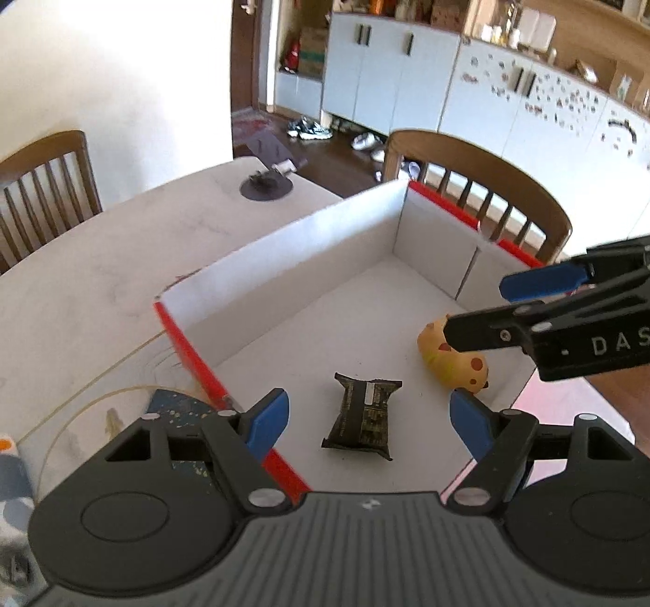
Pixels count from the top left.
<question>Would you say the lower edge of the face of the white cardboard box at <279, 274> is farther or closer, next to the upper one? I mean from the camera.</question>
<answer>farther</answer>
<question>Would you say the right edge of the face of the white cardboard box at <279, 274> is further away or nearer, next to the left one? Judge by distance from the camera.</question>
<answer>further away</answer>
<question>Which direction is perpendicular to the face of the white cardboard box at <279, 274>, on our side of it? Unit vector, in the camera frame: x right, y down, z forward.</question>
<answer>[0.67, 0.55, -0.49]</answer>
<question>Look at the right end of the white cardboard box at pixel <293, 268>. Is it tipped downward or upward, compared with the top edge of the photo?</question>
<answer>up</answer>
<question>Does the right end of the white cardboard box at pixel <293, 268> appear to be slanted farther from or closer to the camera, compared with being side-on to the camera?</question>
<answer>farther</answer>
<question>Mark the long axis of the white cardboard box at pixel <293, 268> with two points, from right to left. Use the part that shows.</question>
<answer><416, 198> and <176, 345></answer>
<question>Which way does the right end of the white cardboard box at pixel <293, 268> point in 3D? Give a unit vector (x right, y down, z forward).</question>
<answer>[0.74, -0.52, 0.43]</answer>
